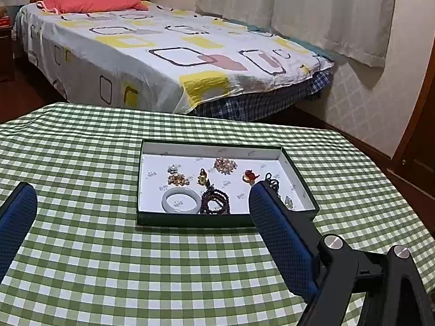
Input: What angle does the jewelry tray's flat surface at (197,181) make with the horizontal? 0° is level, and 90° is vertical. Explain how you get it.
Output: Normal (right, down, forward): (0.21, -0.79, -0.58)
Up: (0.21, -0.79, -0.57)
Result: 0°
